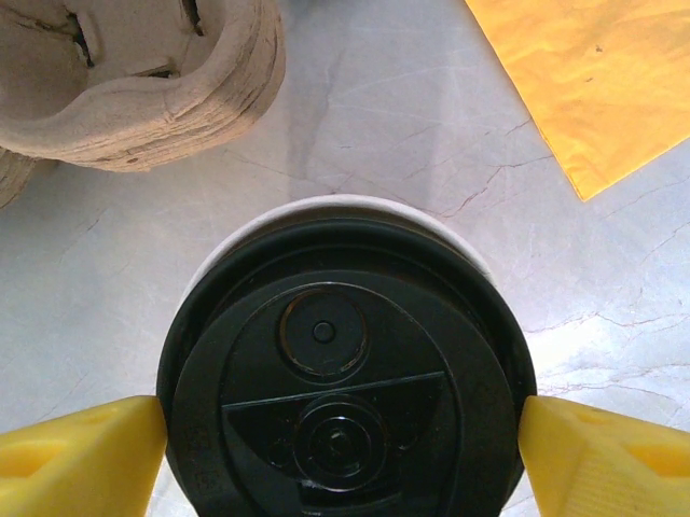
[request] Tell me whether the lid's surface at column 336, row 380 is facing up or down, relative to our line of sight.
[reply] down
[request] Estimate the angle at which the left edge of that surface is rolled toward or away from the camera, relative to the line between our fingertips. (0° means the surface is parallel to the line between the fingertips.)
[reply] 3° away from the camera
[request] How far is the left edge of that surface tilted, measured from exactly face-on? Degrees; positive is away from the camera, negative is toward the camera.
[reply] 4
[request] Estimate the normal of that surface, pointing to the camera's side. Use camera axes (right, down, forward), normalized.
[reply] [-0.05, 0.09, -1.00]
